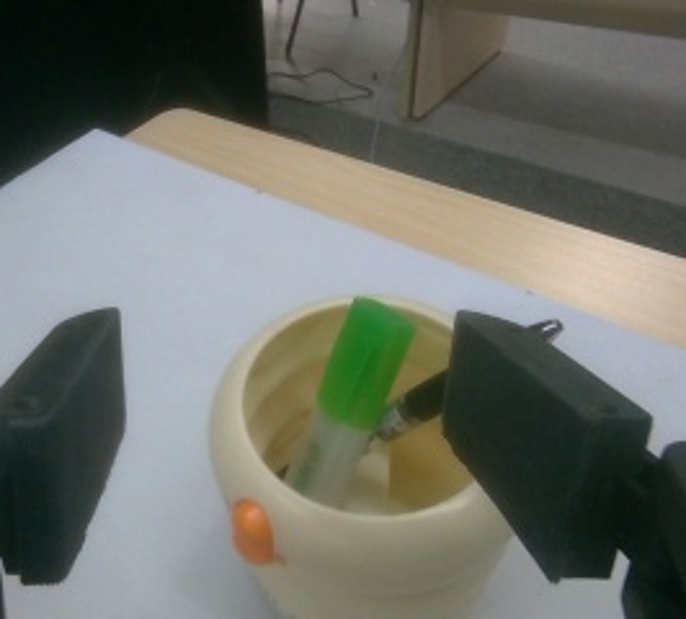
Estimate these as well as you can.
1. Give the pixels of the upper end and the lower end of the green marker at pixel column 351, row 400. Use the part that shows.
column 389, row 305 and column 312, row 498
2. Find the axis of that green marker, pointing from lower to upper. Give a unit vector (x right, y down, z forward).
[0.35, -0.93, -0.14]
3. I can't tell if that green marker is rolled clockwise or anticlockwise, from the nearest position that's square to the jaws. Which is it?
clockwise
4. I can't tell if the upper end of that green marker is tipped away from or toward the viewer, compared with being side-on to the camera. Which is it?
toward
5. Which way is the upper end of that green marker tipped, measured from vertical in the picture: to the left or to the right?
right
